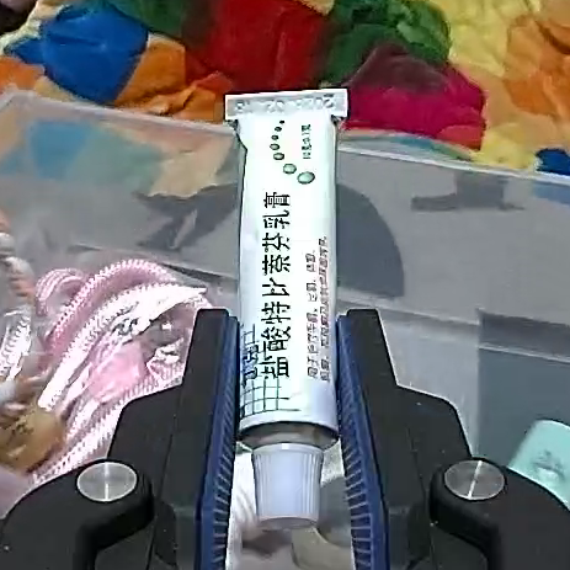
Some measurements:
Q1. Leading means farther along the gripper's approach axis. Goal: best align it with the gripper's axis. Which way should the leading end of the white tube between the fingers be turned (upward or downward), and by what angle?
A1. Turn it downward by 37 degrees

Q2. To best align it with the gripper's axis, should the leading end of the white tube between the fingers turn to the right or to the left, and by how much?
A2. Turn it to the left by 1 degree

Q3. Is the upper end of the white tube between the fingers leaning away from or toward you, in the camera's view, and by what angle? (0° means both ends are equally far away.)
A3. Away from me by 29 degrees

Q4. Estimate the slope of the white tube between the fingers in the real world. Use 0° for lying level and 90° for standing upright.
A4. 17 degrees

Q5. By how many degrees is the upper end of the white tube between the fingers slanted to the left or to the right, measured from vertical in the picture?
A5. To the right by 1 degree

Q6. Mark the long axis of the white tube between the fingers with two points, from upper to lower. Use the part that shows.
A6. <289, 88> and <284, 527>

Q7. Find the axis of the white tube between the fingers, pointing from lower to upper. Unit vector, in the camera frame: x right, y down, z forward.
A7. x=0.01, y=-0.88, z=0.47

